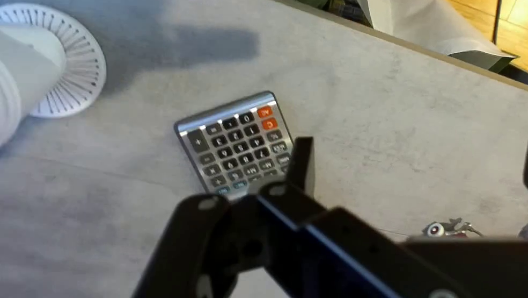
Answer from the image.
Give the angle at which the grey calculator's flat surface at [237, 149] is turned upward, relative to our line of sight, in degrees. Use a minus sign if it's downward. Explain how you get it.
Normal (right, down, forward): (0.03, 0.44, -0.90)
Result: -26

